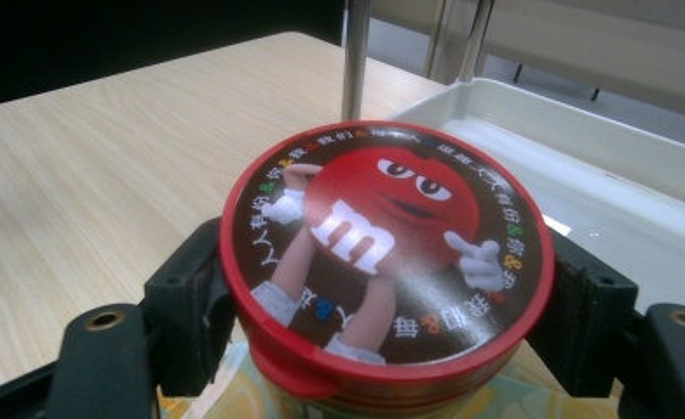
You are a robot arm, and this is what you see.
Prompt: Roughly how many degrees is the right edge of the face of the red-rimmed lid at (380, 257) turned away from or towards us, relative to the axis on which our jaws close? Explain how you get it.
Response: Normal (right, down, forward): [0.05, -0.66, -0.75]
Line between the fingertips: [1.00, 0.01, 0.03]
Result: away from us by 2°

